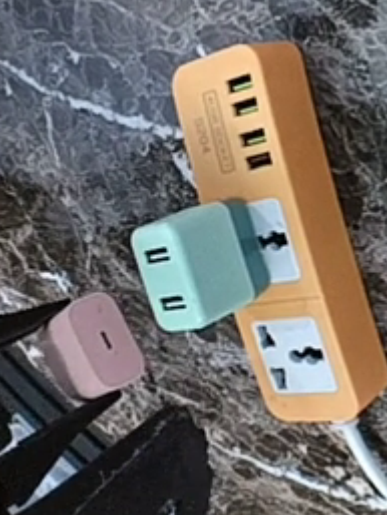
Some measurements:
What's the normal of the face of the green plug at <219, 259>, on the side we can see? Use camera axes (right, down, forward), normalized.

x=0.70, y=-0.14, z=-0.70

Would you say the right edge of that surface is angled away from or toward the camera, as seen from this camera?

Away from the camera

